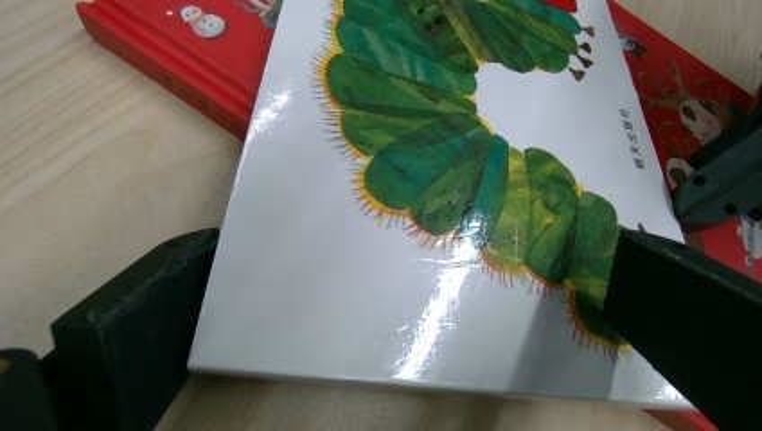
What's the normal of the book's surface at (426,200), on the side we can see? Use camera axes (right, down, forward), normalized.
[0.27, -0.40, -0.88]

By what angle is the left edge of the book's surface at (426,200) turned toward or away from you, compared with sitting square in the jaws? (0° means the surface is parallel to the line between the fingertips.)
15° toward.

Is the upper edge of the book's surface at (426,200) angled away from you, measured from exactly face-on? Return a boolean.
True

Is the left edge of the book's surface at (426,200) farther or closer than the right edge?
Closer.

